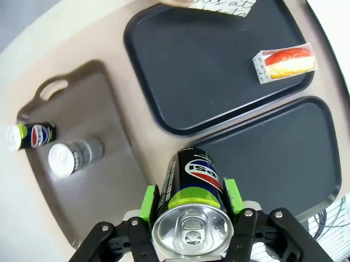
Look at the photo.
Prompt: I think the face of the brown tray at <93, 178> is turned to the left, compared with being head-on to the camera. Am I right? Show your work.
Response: Normal (right, down, forward): x=-0.10, y=0.11, z=-0.99
Result: Yes

